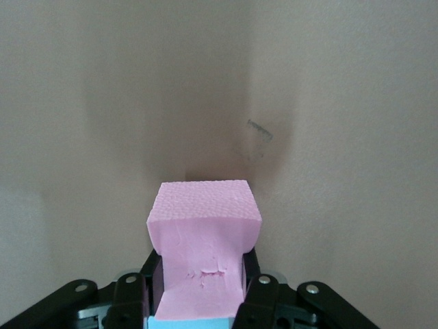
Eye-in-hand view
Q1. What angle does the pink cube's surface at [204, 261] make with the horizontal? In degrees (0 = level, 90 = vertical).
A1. 11 deg

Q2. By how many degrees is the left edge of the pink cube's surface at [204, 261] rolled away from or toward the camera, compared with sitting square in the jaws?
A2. 2 deg toward

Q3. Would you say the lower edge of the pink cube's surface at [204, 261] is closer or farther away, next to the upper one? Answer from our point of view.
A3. farther away

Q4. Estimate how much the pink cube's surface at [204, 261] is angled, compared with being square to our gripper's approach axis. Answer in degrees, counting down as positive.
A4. 8

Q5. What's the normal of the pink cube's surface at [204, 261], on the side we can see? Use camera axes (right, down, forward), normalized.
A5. x=0.03, y=0.21, z=-0.98

